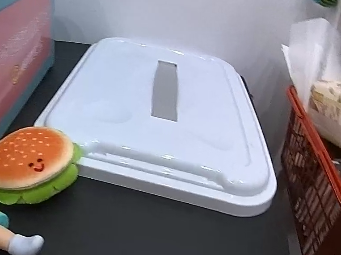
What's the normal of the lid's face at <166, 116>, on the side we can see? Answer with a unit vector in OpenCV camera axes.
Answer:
[0.21, -0.84, -0.50]
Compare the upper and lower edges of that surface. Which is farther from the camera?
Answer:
upper
